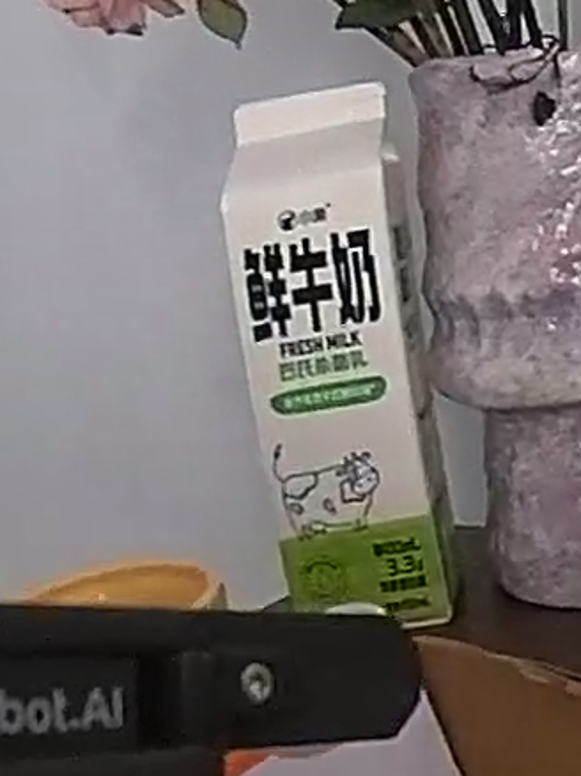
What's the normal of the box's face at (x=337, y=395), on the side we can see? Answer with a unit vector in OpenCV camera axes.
x=-0.20, y=0.18, z=-0.96
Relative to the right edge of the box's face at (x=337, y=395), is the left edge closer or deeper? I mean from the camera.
Deeper
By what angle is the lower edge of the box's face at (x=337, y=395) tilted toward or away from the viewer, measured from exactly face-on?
11° away from the viewer
